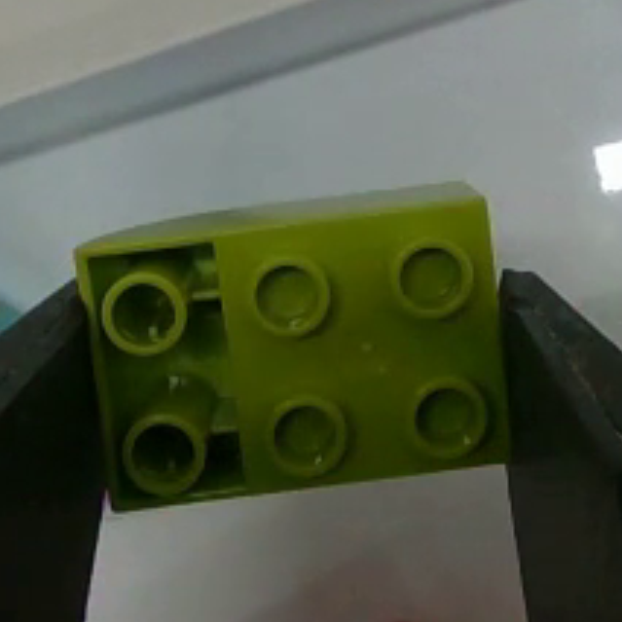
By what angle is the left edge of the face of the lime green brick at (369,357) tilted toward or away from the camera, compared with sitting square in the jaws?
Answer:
4° toward.
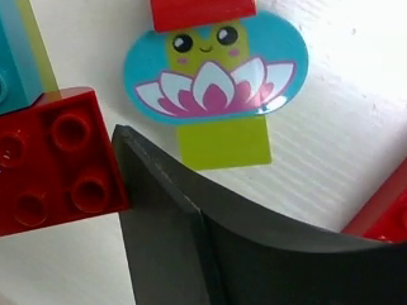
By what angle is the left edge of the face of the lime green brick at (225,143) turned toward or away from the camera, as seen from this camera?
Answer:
4° toward.
